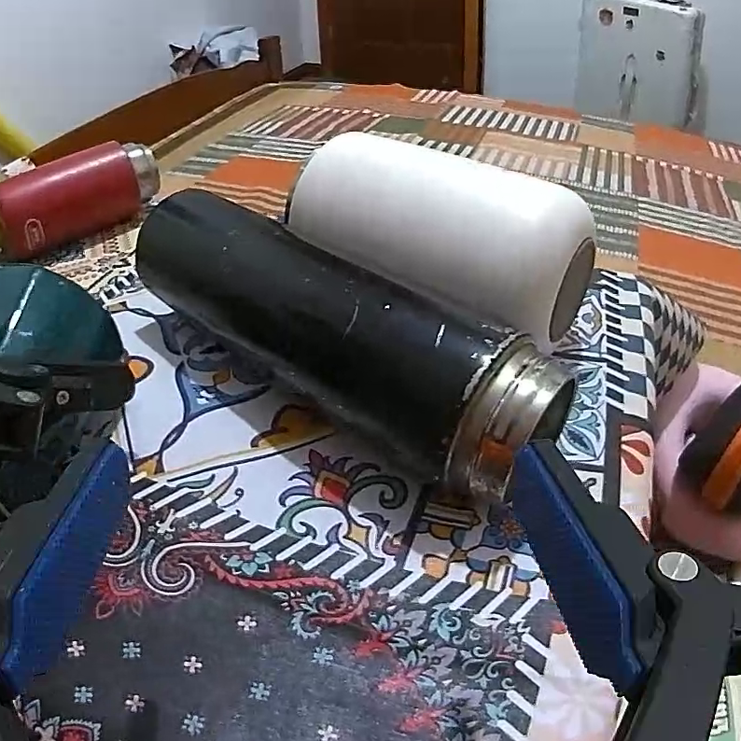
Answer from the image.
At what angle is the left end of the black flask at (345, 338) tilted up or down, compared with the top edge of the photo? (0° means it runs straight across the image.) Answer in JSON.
{"direction": "up", "degrees": 30}
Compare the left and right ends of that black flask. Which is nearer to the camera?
the right end
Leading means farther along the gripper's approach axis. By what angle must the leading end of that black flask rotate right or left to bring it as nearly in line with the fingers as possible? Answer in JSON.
{"turn": "right", "degrees": 46}
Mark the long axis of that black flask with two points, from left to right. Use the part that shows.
(144, 221) and (547, 454)
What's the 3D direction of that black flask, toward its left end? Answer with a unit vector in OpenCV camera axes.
(-0.75, -0.45, 0.49)
